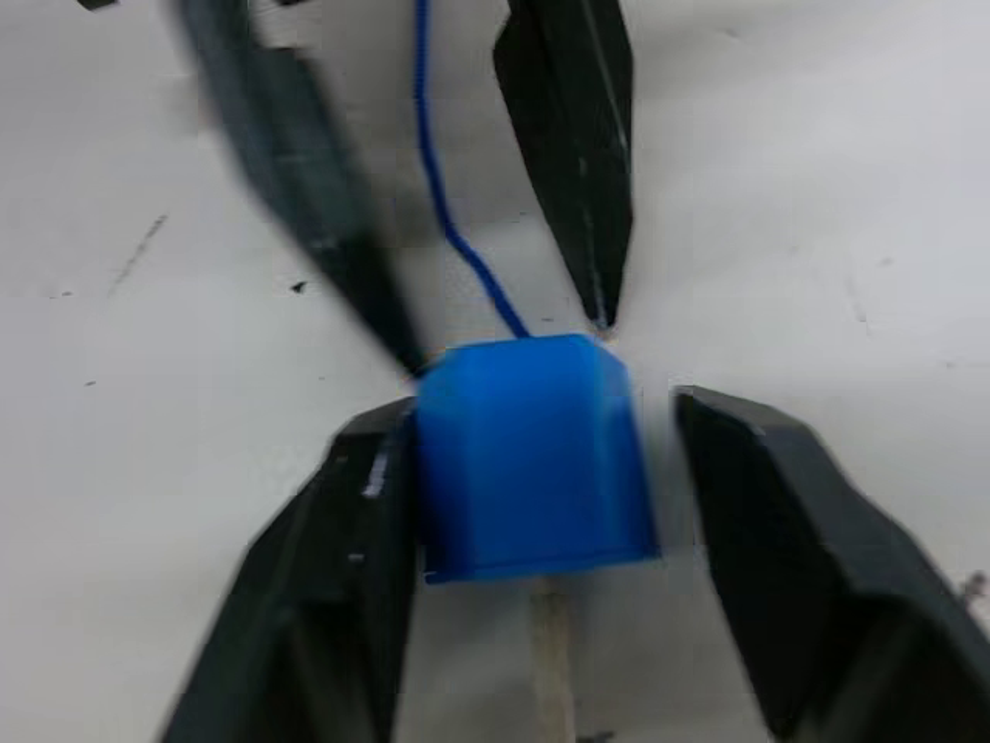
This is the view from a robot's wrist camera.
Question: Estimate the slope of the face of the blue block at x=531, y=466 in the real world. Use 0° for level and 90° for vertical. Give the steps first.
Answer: Normal (right, down, forward): (-0.04, -0.27, -0.96)
Up: (-0.03, -0.32, -0.95)
Result: 3°.

